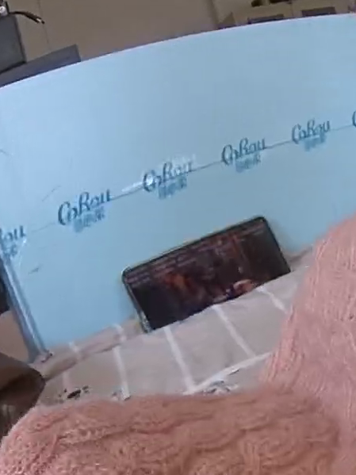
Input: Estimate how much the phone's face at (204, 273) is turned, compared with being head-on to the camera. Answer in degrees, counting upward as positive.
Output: 21
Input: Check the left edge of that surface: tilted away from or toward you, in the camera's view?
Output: Toward
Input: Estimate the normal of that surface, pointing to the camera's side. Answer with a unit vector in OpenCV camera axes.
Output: x=0.19, y=-0.39, z=-0.90
